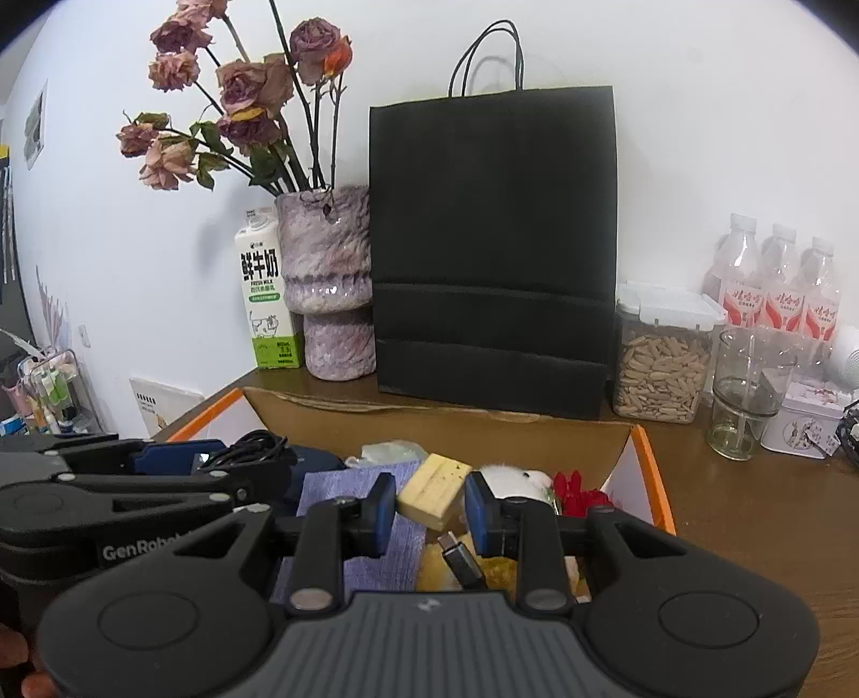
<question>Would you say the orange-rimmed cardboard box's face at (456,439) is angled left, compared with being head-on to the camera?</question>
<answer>yes</answer>
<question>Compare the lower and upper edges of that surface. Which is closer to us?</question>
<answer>upper</answer>
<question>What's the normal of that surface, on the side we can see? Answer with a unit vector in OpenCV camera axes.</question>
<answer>x=-0.28, y=0.33, z=-0.90</answer>
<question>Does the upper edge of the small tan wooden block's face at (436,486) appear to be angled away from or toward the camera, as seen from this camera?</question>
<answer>away</answer>
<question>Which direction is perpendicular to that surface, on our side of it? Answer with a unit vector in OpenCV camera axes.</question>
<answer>x=-0.03, y=-0.86, z=-0.51</answer>
